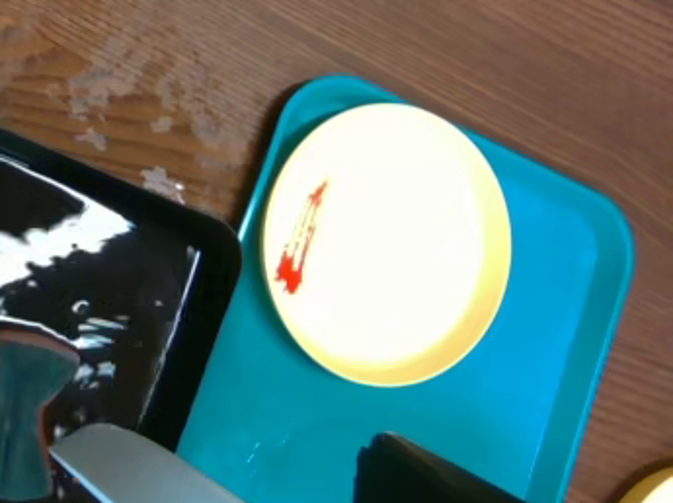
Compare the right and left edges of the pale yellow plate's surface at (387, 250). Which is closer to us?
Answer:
The left edge.
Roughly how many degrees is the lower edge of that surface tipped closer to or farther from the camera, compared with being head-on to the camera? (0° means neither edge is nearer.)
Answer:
Farther from the camera by 2 degrees.
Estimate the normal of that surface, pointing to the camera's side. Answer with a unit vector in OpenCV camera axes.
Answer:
[0.57, 0.02, -0.82]
